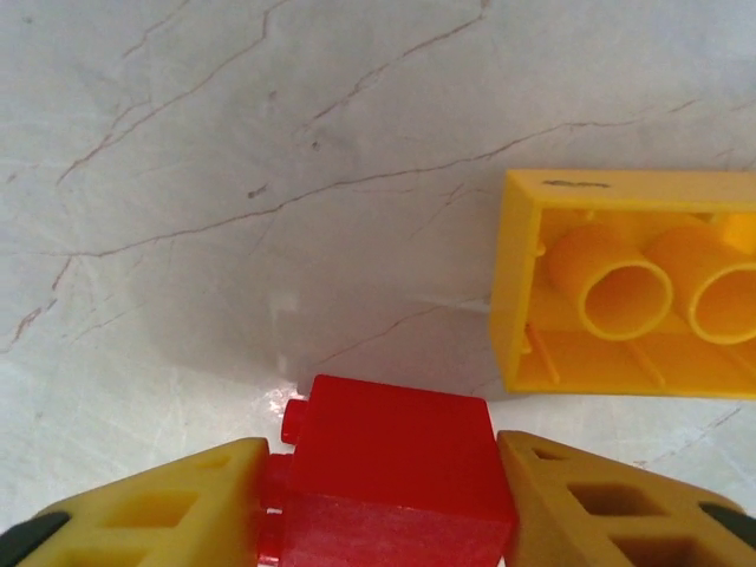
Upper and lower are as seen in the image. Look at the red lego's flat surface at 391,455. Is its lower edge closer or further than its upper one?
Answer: Closer.
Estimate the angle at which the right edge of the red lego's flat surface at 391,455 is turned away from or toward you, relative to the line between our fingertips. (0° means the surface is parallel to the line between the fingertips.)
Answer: 8° away.
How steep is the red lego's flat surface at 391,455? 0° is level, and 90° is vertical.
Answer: 90°.
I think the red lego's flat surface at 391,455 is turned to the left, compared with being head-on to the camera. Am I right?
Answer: No.
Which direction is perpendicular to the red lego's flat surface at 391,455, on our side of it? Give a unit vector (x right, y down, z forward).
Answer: (0.12, -0.90, -0.42)
